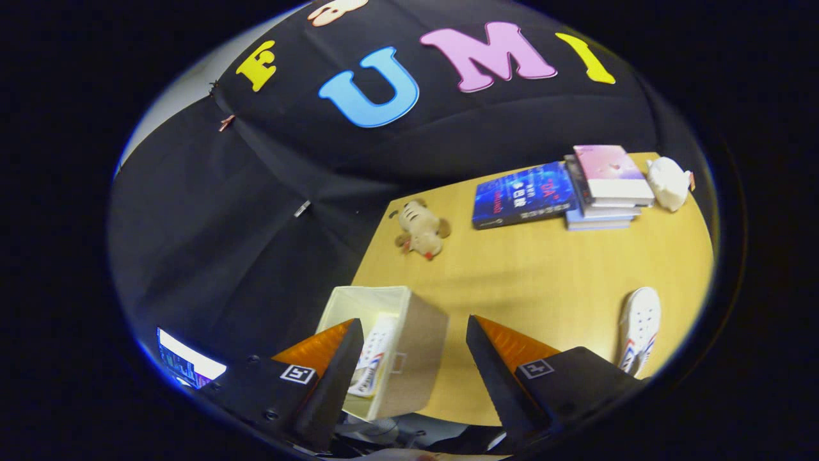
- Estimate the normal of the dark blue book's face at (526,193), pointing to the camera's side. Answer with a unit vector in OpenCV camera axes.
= (-0.64, -0.61, -0.47)
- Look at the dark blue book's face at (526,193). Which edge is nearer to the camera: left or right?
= The right edge.
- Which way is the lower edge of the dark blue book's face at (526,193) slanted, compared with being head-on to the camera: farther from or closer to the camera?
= Closer.
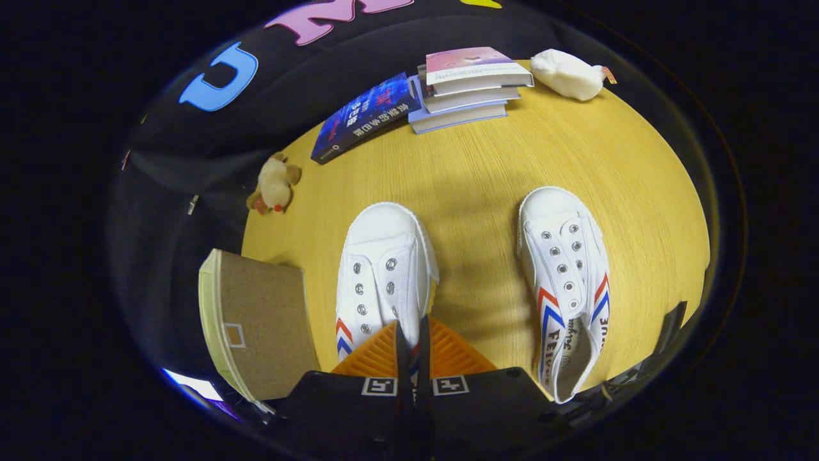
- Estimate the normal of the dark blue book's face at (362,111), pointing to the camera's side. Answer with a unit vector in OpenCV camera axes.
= (-0.55, -0.26, -0.79)
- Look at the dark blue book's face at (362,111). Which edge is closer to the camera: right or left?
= The right edge.
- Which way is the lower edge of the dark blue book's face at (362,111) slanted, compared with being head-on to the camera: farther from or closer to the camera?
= Closer.
